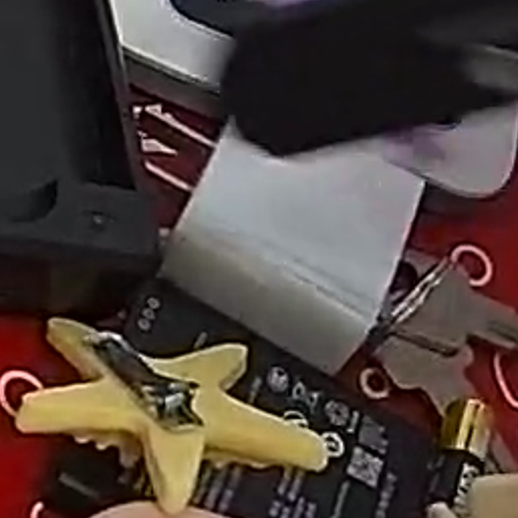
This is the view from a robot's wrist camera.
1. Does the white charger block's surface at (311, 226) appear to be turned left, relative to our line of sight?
no
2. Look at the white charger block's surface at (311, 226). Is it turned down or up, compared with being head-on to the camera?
up
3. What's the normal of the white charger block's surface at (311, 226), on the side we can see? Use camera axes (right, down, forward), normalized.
[0.43, -0.52, -0.74]
